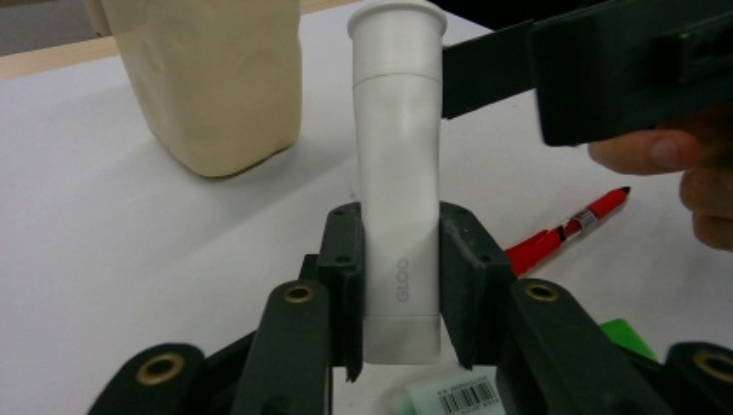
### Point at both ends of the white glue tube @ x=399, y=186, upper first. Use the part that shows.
x=395, y=0 and x=402, y=364

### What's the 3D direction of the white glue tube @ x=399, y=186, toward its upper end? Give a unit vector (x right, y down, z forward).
x=-0.02, y=-1.00, z=0.00

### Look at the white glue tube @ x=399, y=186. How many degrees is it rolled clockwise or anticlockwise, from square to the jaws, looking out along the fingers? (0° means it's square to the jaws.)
1° anticlockwise

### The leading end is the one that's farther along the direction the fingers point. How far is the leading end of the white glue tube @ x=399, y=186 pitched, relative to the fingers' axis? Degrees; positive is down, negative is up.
-73

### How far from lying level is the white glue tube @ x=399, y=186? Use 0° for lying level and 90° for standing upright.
44°

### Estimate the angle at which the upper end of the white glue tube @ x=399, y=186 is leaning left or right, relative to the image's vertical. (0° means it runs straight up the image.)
1° left

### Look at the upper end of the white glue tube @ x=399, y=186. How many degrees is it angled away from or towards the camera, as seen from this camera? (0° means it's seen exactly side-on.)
3° away

